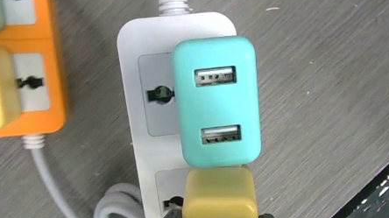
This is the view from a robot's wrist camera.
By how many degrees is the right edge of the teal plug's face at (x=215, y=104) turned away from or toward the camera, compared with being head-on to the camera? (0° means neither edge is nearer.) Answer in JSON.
{"direction": "toward", "degrees": 1}
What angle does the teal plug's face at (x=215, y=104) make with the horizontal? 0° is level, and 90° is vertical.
15°.
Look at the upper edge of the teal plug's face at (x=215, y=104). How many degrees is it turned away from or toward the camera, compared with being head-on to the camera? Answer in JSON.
{"direction": "toward", "degrees": 7}
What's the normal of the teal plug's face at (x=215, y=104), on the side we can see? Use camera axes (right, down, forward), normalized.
[-0.06, 0.14, -0.99]
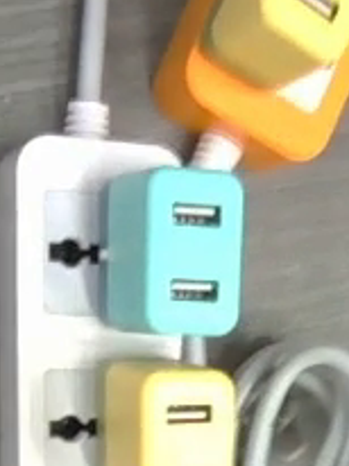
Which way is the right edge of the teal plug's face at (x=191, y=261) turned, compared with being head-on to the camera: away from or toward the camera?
Away.
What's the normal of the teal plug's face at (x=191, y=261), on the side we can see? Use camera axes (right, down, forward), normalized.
[0.27, -0.03, -0.96]
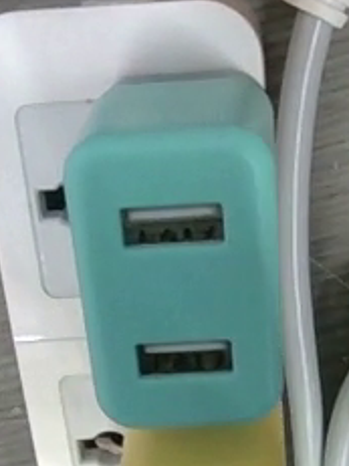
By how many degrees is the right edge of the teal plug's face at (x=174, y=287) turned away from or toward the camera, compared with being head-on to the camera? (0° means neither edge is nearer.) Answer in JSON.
{"direction": "toward", "degrees": 3}
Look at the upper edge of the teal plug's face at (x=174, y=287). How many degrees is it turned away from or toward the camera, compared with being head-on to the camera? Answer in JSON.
{"direction": "toward", "degrees": 19}
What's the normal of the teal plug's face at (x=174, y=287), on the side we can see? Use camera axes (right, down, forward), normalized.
[-0.05, 0.27, -0.96]
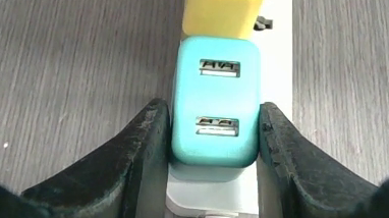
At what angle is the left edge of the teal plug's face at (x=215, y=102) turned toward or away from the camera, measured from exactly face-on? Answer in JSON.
{"direction": "toward", "degrees": 6}
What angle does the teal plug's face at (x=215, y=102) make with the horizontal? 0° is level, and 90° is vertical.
6°.
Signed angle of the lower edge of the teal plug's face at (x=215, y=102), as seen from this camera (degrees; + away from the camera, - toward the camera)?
-12
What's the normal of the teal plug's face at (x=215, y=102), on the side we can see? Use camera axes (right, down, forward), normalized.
[0.06, -0.20, -0.98]
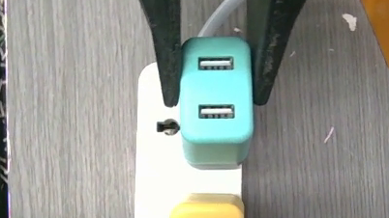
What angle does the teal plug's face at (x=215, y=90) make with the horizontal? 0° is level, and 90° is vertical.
7°.
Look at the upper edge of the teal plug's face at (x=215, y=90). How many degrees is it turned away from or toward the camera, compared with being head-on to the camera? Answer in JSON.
{"direction": "away", "degrees": 22}
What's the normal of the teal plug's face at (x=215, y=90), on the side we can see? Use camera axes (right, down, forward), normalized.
[-0.04, -0.34, -0.94]
